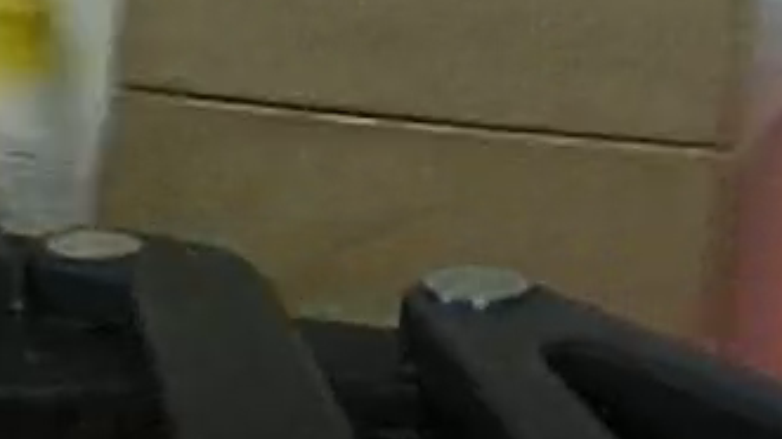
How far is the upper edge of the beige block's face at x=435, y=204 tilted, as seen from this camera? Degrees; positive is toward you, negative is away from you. -1
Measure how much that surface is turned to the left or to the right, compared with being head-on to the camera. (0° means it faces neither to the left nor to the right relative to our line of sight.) Right by 3°
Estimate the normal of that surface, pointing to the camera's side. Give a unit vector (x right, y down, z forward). x=0.03, y=0.00, z=-1.00
